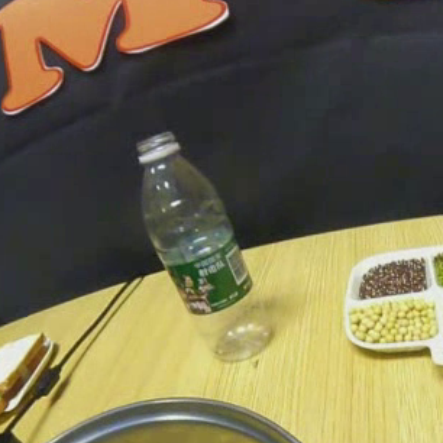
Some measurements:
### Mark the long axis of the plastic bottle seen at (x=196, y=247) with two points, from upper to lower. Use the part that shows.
(x=152, y=136) and (x=248, y=358)

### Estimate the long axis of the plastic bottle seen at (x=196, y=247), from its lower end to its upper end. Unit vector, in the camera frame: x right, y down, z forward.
x=-0.34, y=-0.92, z=-0.17

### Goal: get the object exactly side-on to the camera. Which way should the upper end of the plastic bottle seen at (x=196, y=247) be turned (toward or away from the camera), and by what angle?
turn it 13° away from the camera

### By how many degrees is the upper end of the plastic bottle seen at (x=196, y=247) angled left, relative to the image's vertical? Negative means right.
23

